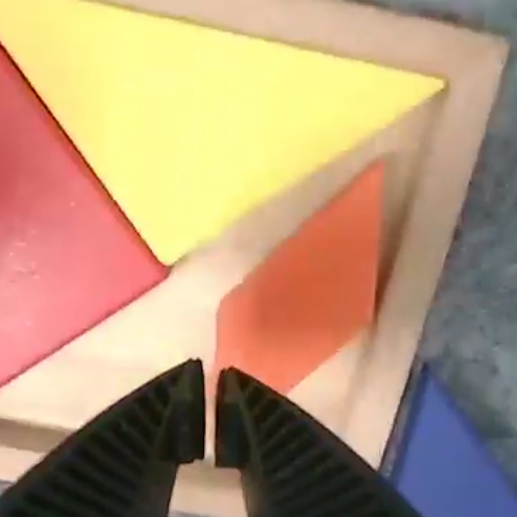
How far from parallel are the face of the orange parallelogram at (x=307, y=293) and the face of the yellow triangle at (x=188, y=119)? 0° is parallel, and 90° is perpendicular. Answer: 5°
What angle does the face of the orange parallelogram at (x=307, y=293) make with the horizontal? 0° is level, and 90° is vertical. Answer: 4°
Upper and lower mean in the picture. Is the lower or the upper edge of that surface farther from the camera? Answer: the lower edge
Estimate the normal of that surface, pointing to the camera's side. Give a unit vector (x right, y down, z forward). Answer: x=-0.09, y=0.25, z=-0.96
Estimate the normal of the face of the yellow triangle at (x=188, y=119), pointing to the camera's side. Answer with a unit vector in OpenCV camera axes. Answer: x=0.00, y=0.27, z=-0.96
